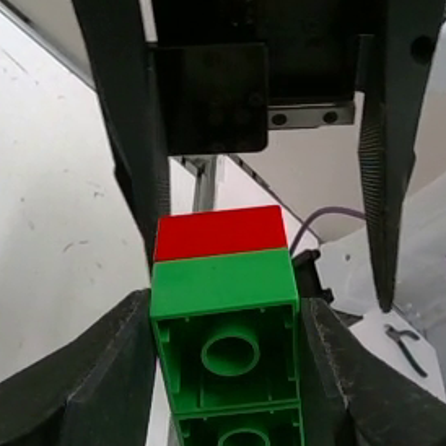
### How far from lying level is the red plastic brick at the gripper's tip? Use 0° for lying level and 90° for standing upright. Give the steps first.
Ends: left x=153, y=240; right x=285, y=227
Axis, right to left (right, down, forward): (-0.99, 0.10, 0.02)
Up: (0.73, -0.48, -0.48)
Result: 52 degrees

